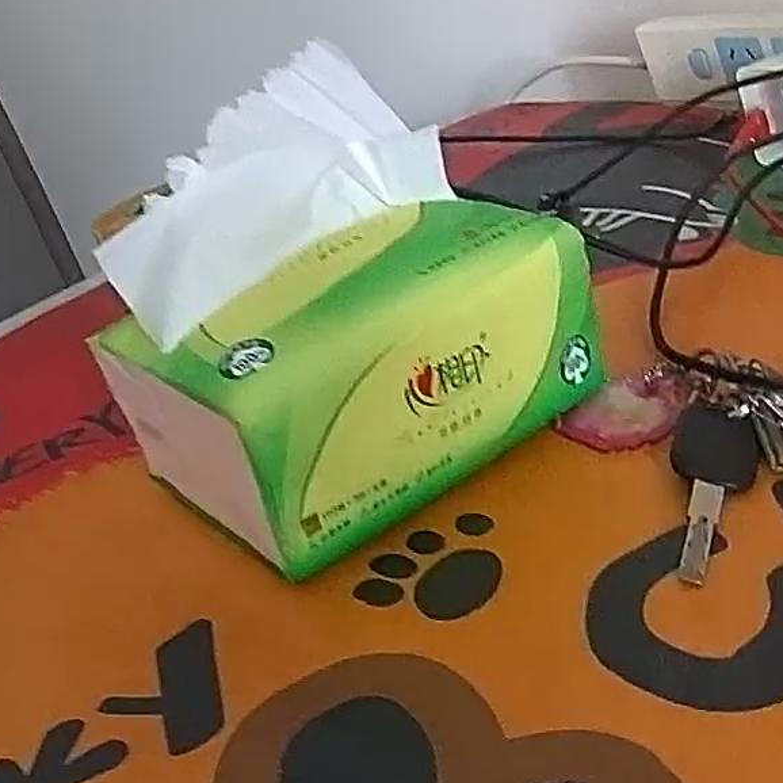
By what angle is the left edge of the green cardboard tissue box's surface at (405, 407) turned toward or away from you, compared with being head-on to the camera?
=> 38 degrees toward me
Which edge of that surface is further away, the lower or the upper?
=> The lower edge
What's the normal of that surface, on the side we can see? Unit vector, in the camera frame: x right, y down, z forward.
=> (0.59, 0.23, -0.77)
